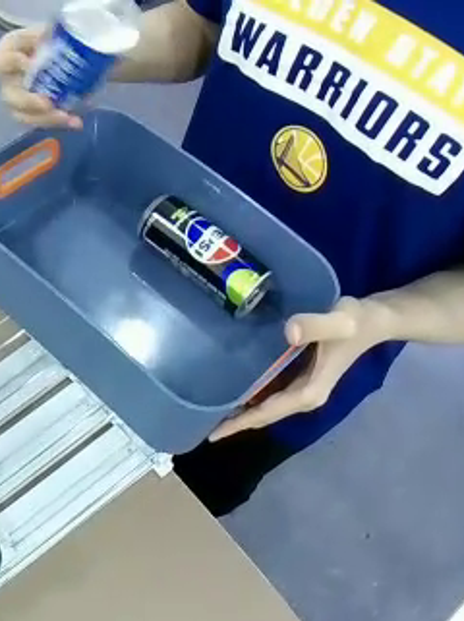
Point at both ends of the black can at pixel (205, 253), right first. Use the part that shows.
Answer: (260, 300) and (149, 207)
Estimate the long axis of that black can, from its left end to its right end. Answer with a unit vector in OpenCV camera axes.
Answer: (0.74, 0.65, -0.17)
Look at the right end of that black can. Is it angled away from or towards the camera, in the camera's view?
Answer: towards the camera
